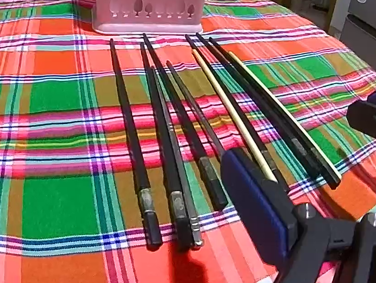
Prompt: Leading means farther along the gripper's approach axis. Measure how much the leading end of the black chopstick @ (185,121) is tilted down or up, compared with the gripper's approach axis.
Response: 16 degrees up

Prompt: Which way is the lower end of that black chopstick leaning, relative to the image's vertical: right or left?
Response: right

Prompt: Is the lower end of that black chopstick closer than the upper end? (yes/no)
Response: yes

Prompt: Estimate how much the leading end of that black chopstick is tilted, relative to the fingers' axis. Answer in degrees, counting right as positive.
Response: -5

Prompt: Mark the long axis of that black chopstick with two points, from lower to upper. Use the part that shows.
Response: (222,209) and (143,34)

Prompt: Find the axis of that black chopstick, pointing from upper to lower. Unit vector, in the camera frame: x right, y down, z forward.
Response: (0.31, 0.71, -0.63)

